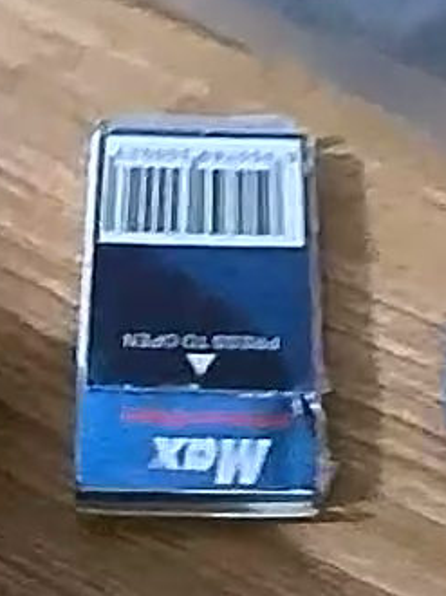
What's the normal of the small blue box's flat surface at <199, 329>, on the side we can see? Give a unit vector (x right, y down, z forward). (0.02, -0.38, -0.92)
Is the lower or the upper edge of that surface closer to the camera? The lower edge.
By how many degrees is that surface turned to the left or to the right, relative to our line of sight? 0°.
